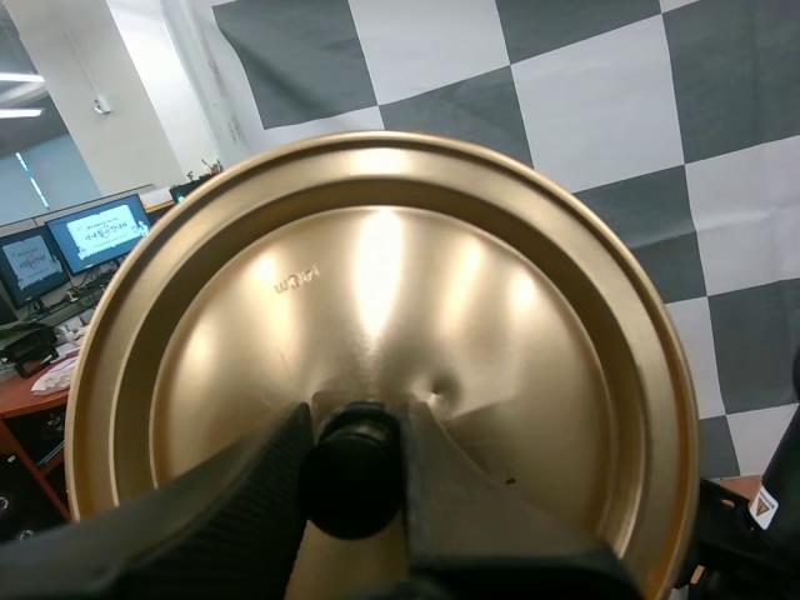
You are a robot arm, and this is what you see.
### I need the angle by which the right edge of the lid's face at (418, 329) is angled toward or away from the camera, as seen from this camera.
0 deg

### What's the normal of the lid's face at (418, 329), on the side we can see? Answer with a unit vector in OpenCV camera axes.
x=-0.04, y=-0.05, z=-1.00

